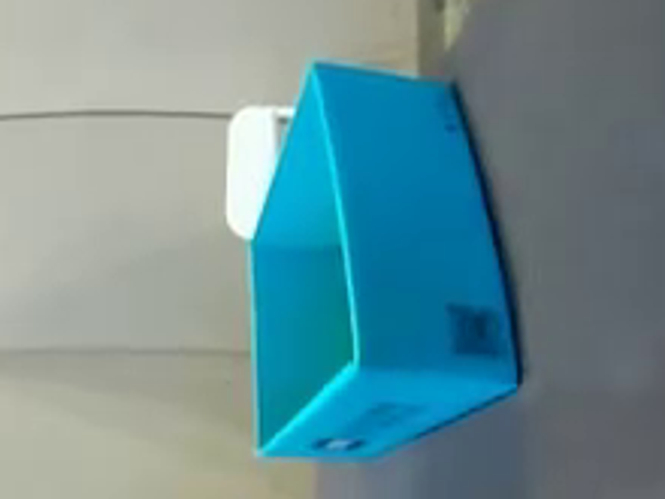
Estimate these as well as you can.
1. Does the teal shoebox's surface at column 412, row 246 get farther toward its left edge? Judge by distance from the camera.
no
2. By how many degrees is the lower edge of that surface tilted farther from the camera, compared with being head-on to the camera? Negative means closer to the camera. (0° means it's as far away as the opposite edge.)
-31
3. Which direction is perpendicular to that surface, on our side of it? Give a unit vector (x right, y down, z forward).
[0.31, -0.47, -0.82]
